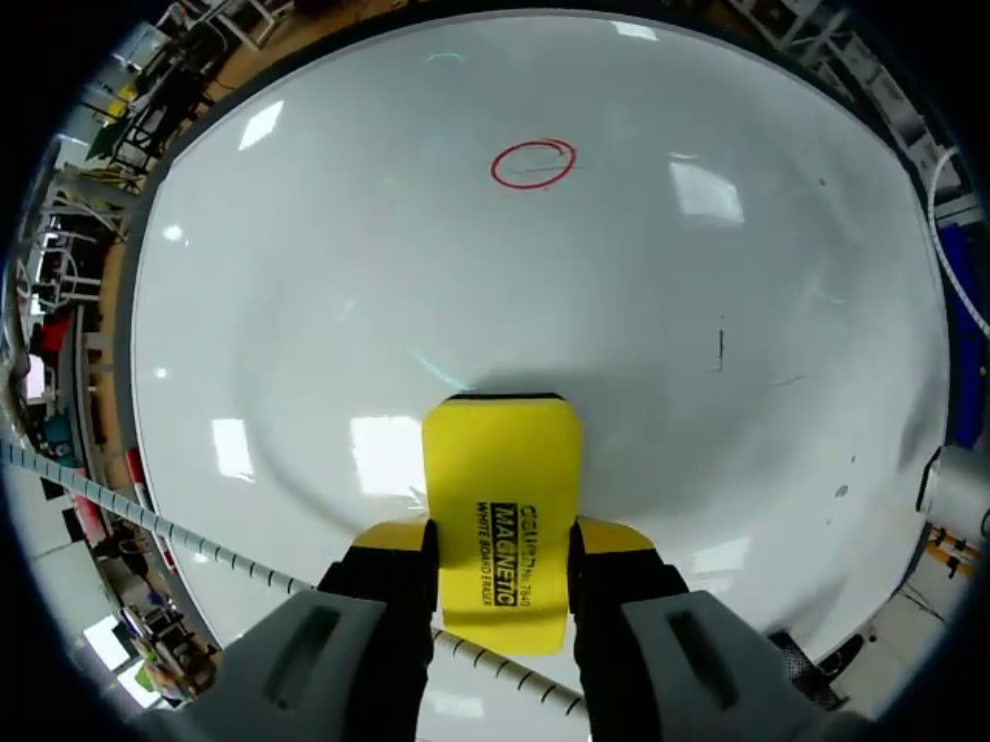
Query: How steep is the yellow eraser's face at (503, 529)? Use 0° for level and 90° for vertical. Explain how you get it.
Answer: Normal (right, down, forward): [-0.09, -0.03, -1.00]
Up: [-0.12, 0.02, -0.99]
Result: 3°
